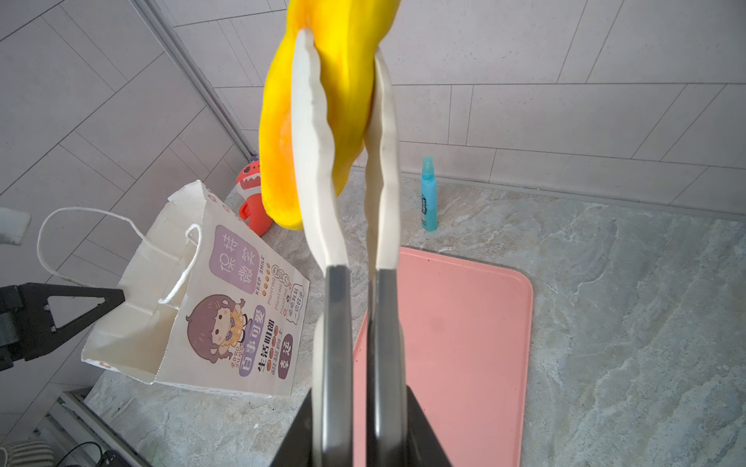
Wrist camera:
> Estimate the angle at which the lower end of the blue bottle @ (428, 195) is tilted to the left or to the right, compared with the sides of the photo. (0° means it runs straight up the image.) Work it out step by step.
Ends: lower (430, 231); upper (427, 156)
Result: 2° to the right
